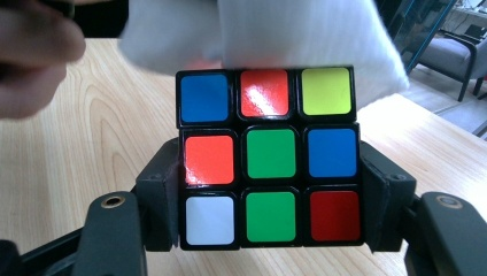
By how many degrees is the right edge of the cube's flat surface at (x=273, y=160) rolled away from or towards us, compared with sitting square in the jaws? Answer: Towards by 2 degrees
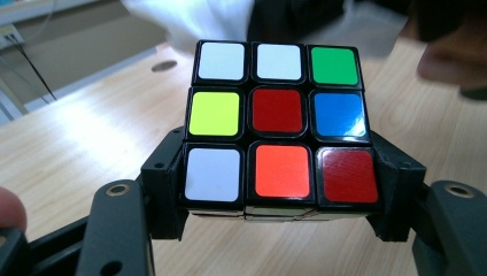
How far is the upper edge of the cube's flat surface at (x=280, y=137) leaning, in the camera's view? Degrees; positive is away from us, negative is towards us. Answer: 17
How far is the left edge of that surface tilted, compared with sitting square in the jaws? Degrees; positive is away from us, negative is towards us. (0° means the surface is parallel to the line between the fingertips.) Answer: 1
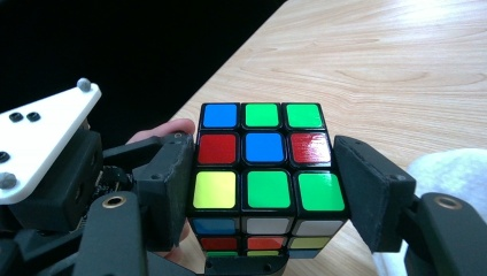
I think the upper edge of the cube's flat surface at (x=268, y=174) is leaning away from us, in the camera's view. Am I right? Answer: Yes
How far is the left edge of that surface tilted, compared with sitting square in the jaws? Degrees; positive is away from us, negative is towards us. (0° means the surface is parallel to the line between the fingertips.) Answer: -1
